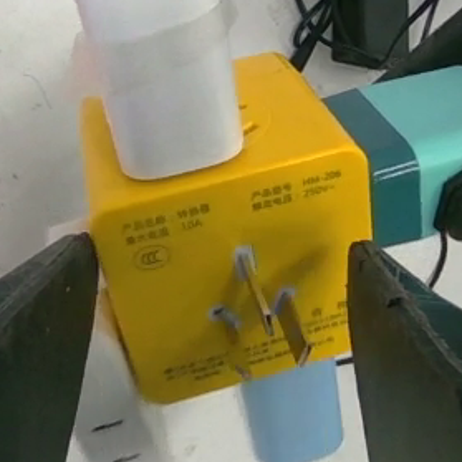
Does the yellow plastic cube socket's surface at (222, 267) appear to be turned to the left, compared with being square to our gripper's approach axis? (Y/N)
N
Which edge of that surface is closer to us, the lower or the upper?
Upper
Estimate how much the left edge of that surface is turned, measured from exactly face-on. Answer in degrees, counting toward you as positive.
16
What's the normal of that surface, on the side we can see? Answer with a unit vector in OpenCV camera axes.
x=0.24, y=0.49, z=-0.84
